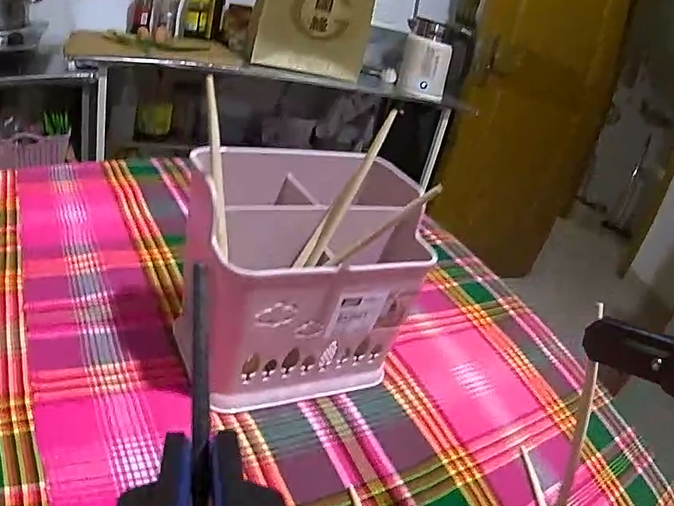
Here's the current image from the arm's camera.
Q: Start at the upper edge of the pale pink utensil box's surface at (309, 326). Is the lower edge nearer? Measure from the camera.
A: no
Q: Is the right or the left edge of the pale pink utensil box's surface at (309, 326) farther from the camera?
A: right
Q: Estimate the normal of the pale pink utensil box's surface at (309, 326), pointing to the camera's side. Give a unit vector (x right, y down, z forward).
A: [0.46, 0.58, -0.68]
